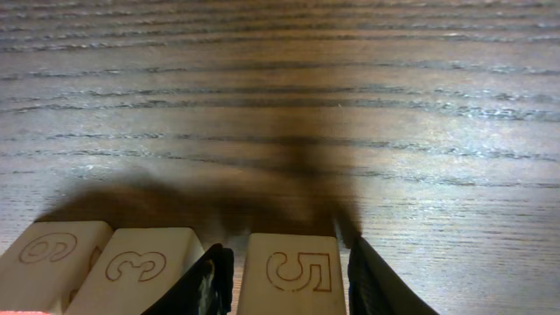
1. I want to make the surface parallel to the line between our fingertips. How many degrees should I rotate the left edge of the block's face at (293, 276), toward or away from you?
0 deg
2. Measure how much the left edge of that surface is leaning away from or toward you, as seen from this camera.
Toward by 2 deg
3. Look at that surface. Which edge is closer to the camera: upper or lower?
Lower
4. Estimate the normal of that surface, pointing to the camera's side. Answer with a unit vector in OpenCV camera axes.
[0.00, -0.78, -0.62]
